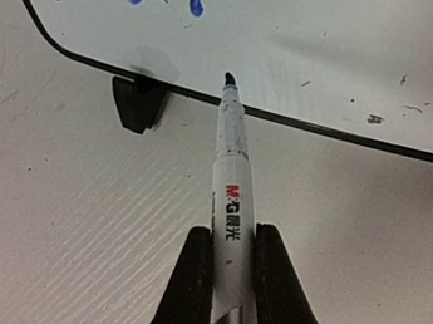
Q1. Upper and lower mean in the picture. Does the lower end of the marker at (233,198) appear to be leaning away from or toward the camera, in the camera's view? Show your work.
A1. Ends: lower (234,323); upper (232,73)
Axis, upper to lower (right, down, forward): [-0.03, 0.74, -0.67]
Result: toward the camera

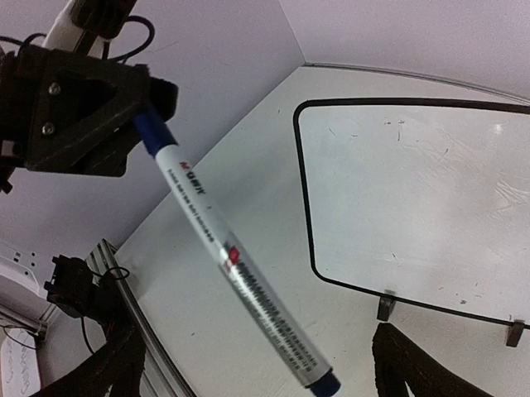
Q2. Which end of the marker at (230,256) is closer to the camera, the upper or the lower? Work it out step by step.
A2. Ends: upper (140,110); lower (331,396)
Axis, lower to upper (right, down, forward): [-0.57, -0.78, 0.25]
Result: the lower end

